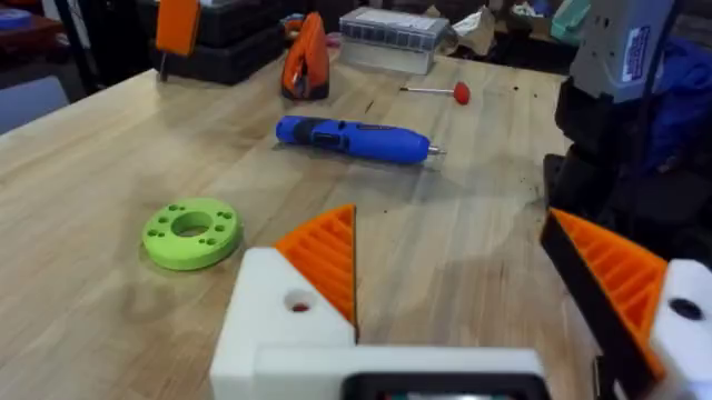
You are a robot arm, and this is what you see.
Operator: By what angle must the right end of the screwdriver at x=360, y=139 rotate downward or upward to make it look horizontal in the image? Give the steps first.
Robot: Ends: right x=444, y=152; left x=276, y=125
Result: turn it up by 9 deg
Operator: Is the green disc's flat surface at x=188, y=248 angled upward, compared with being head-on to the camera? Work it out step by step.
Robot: Normal (right, down, forward): [0.05, -0.78, -0.62]
Result: yes
